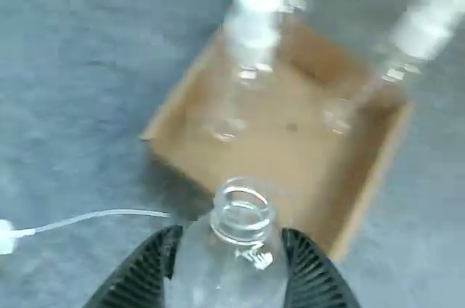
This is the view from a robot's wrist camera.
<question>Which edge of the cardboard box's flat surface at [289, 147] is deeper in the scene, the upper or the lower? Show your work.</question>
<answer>Normal (right, down, forward): x=0.16, y=-0.29, z=-0.94
Result: Upper.</answer>
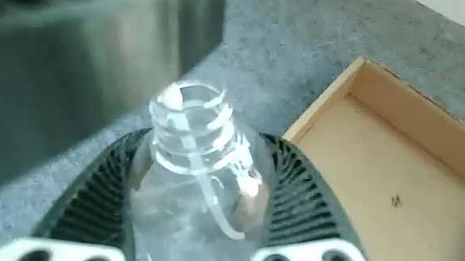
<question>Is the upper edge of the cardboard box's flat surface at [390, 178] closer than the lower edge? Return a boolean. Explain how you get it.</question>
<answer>Normal (right, down, forward): x=0.18, y=-0.45, z=-0.88
Result: False</answer>
